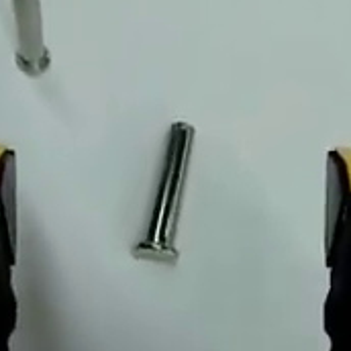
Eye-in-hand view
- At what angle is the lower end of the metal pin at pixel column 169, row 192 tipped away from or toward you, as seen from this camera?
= Toward by 22°.
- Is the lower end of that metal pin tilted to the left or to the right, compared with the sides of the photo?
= Left.
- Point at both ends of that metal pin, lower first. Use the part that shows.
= column 154, row 261 and column 184, row 123
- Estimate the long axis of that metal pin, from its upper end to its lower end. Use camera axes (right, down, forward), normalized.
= (-0.18, 0.90, -0.40)
